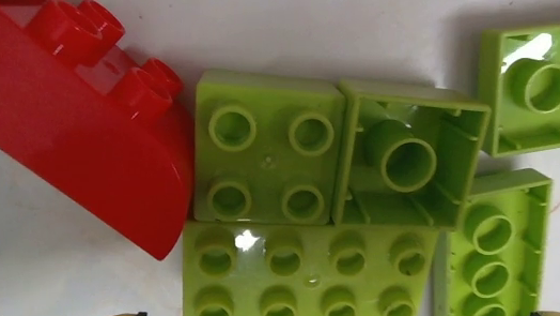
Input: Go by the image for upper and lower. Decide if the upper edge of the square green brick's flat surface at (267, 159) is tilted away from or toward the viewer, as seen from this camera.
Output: Toward.
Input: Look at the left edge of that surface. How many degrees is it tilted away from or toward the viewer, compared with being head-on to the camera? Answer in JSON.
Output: {"direction": "toward", "degrees": 3}
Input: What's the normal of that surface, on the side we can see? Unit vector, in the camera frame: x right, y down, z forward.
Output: x=0.08, y=0.29, z=-0.95
